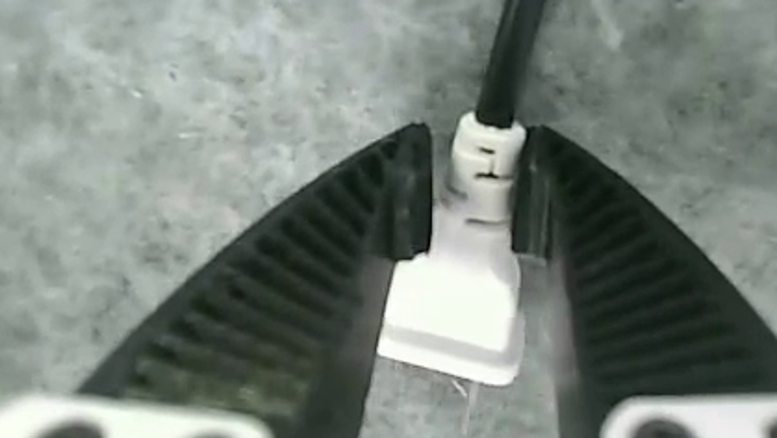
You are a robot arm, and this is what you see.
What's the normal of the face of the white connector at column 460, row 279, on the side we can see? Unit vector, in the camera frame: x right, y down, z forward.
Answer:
[-0.30, 0.48, -0.82]
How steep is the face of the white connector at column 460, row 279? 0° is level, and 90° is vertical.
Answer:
12°
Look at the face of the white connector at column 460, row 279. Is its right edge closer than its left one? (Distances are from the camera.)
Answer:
yes
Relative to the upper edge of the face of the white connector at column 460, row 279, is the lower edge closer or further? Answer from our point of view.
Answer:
further
